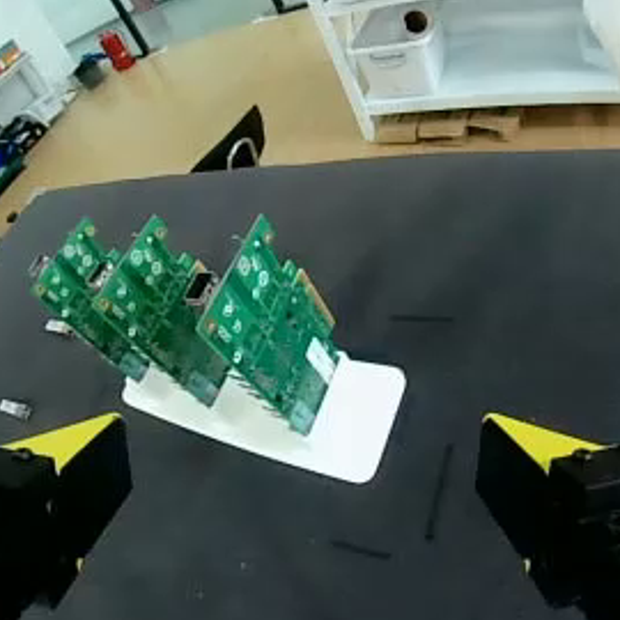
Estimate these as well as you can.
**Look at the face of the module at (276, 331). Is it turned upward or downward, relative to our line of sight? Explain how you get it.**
Normal (right, down, forward): x=0.84, y=0.09, z=-0.53
Result: Down

